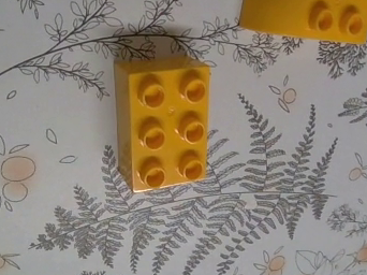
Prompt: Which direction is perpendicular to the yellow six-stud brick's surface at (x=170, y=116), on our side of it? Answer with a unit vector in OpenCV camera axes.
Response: (0.39, 0.36, -0.85)

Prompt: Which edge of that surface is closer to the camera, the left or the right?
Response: The left edge

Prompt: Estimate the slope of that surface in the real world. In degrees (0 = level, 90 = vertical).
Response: 1°

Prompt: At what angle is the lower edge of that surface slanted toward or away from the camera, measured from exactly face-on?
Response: 20° away from the camera

